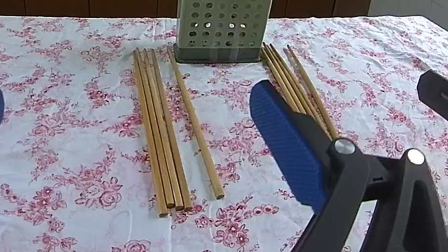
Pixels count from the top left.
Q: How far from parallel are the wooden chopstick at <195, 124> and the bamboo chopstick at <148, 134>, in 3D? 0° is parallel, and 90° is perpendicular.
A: 1 degree.
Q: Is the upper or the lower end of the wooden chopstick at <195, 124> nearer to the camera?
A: The lower end.
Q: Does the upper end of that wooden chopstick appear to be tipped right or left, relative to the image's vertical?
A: Left.
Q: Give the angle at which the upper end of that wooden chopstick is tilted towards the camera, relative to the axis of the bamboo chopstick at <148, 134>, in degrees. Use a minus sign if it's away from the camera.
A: 0
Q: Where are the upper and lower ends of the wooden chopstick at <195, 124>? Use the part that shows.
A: <168, 48> and <220, 198>
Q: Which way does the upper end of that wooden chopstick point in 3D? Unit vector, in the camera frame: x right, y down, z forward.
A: [-0.32, -0.69, 0.65]
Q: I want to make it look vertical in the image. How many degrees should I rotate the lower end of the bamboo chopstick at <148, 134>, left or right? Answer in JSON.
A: {"turn": "left", "degrees": 11}
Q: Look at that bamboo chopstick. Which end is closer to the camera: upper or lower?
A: The lower end.
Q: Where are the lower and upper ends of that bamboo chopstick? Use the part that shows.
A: <164, 216> and <133, 50>
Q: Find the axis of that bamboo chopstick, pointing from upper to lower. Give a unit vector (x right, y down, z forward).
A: [0.33, 0.69, -0.65]
